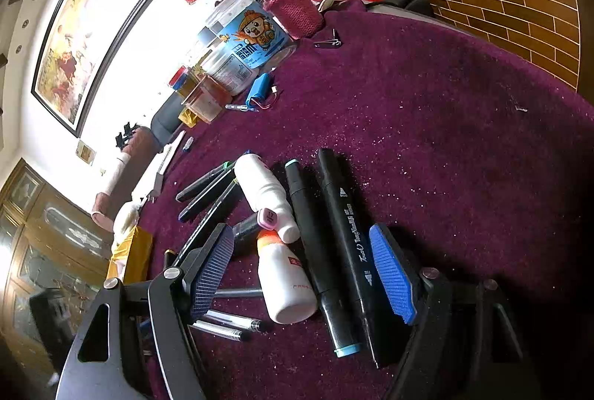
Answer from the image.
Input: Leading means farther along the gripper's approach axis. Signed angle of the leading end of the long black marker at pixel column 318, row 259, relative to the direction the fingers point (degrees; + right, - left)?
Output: -14
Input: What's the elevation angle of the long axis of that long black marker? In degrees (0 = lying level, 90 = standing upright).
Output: 2 deg
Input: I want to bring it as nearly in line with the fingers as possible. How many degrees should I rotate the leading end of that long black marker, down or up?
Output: turn it down by 28 deg
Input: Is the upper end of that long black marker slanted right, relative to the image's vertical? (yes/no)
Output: no
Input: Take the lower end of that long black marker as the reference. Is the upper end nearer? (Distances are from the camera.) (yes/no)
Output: no
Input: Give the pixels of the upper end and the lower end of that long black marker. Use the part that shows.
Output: column 288, row 161 and column 348, row 355
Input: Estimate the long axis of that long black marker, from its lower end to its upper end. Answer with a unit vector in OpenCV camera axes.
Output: x=-0.22, y=-0.75, z=0.62
